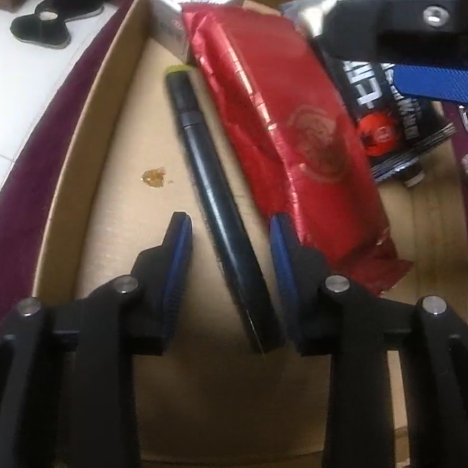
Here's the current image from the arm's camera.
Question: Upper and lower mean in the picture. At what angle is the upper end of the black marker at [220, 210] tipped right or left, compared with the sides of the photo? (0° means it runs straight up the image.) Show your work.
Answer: Ends: upper [174, 67]; lower [270, 351]
Result: Left by 19 deg.

